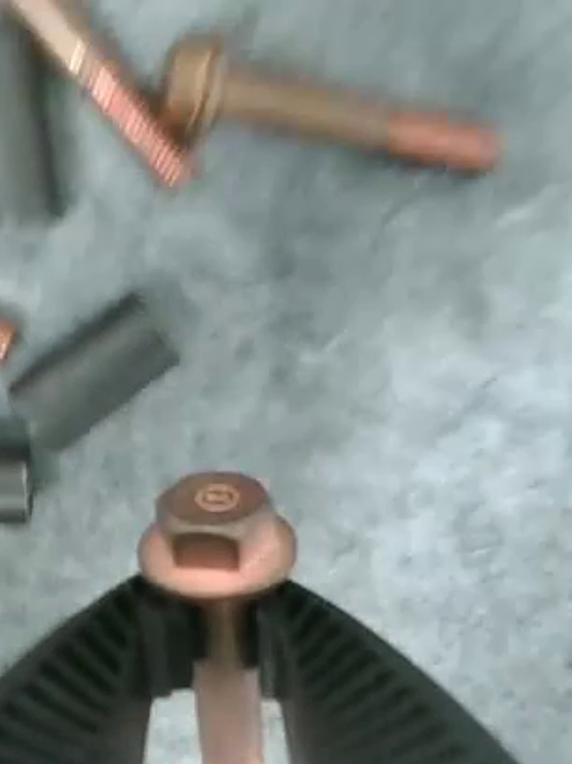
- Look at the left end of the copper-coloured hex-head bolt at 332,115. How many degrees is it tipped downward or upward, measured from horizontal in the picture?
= 13 deg up
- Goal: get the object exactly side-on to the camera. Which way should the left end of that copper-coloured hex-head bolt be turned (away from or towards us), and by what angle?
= Turn it 20 deg away from us
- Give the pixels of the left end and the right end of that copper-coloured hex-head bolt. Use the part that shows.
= 165,76 and 500,154
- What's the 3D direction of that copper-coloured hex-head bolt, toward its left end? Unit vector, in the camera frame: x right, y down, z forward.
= (-0.93, -0.11, -0.34)
